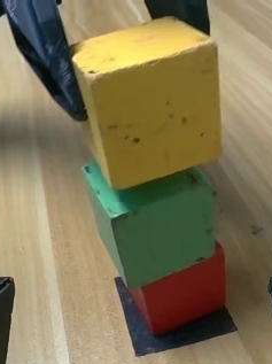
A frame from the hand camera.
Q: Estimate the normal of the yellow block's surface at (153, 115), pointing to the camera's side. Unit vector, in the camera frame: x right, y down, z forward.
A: x=0.28, y=0.43, z=-0.86
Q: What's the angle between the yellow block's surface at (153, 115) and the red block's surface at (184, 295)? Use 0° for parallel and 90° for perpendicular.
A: 7°
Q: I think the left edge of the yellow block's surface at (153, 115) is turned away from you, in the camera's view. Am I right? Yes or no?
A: no
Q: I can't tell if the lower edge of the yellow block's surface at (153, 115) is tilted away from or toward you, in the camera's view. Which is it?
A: away
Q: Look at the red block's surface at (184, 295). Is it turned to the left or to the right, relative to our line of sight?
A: right
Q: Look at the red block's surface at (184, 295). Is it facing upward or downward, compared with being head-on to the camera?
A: down
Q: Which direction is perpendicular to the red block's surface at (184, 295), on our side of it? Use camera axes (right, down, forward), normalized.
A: x=0.38, y=0.45, z=-0.81
